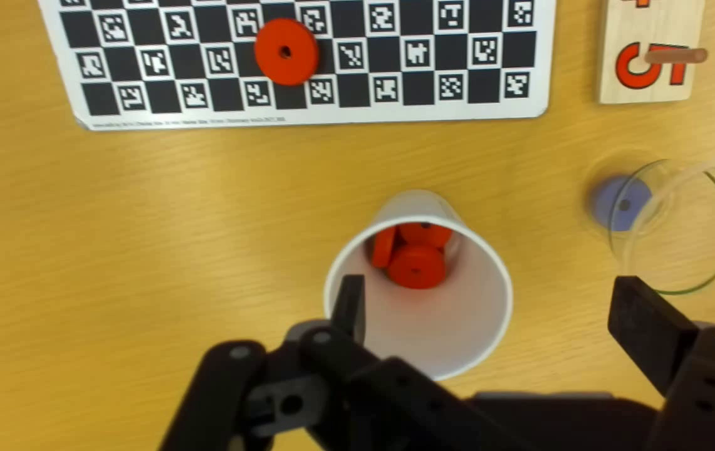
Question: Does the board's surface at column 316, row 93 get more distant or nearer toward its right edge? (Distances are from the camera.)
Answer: nearer

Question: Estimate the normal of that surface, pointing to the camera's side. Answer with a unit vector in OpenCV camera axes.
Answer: [-0.11, 0.39, -0.92]

